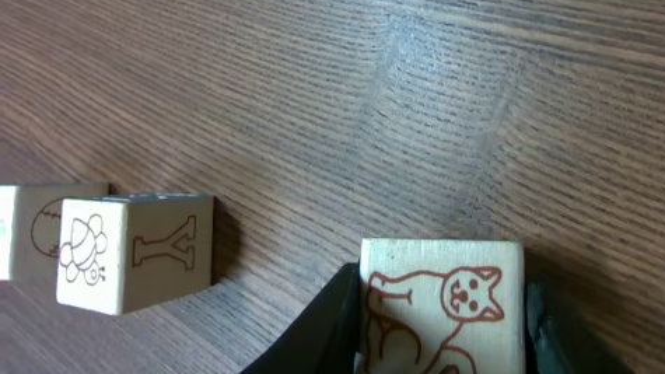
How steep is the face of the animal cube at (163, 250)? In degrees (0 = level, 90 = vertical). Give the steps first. Normal (right, down, forward): x=0.80, y=0.06, z=-0.59
Up: x=-0.60, y=0.04, z=-0.80
Result: 90°
